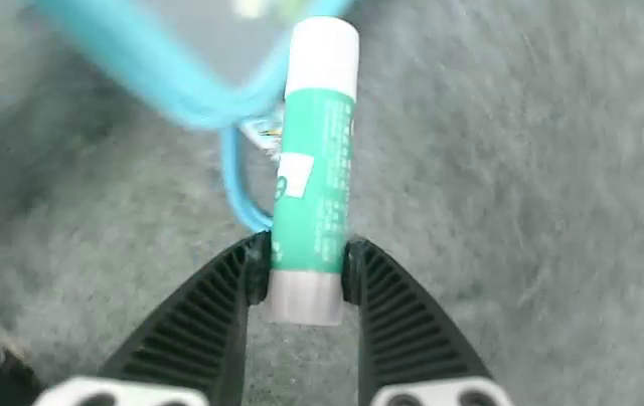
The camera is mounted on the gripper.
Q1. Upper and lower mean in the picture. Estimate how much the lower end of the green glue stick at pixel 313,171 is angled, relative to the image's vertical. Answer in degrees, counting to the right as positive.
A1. -5

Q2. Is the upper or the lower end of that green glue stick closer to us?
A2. Lower

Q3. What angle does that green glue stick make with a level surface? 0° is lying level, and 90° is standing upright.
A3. 20 deg

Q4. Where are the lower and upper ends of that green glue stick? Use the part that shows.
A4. 299,324 and 327,17

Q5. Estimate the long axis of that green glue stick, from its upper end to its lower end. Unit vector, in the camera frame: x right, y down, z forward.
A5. x=-0.08, y=0.98, z=-0.20

